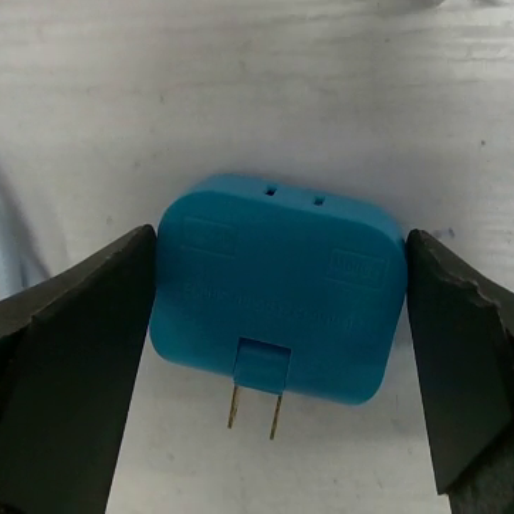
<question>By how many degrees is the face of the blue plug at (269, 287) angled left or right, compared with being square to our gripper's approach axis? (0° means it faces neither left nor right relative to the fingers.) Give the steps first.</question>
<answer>Normal (right, down, forward): (-0.21, 0.37, -0.91)
Fingers: (0.06, -0.85, 0.52)
Result: left by 9°</answer>
